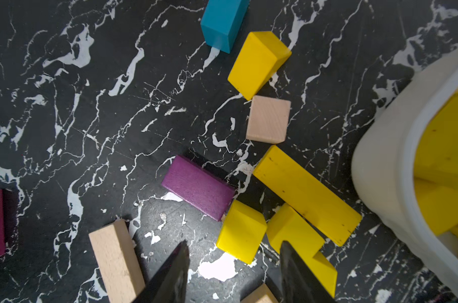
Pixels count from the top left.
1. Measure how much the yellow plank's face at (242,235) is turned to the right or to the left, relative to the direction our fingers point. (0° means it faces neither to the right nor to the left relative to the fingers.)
3° left
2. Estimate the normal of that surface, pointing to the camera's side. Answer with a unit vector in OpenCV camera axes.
[-0.08, 0.00, -1.00]
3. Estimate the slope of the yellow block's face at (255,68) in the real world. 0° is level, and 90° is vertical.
42°
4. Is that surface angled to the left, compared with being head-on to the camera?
Yes
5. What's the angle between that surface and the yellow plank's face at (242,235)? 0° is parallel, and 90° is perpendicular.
40°
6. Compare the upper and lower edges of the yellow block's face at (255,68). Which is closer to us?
Upper
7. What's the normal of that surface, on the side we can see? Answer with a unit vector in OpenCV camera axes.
[-0.43, 0.53, -0.73]
